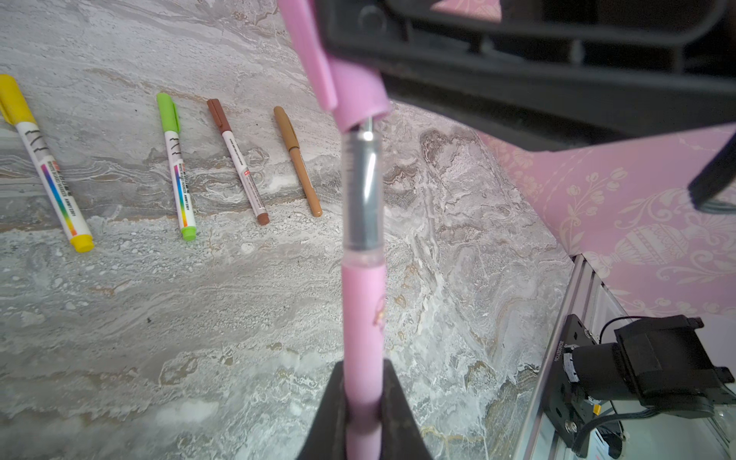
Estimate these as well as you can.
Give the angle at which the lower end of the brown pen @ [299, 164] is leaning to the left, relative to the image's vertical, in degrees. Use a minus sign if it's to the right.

-20

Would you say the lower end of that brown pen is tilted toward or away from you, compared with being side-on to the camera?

Toward.

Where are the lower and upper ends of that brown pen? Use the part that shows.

[318, 216] and [277, 106]

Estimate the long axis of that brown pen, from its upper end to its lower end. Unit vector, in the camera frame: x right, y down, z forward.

[0.39, 0.89, -0.24]

